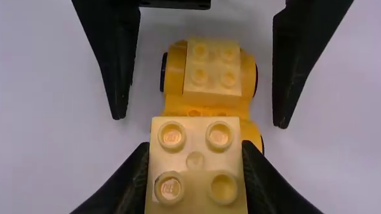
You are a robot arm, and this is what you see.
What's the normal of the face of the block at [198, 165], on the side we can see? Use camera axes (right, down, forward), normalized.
x=0.05, y=-0.29, z=-0.96
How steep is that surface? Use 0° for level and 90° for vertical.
6 degrees
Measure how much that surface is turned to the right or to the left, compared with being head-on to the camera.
4 degrees to the right
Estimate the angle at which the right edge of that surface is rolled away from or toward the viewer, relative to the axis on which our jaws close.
5 degrees away from the viewer
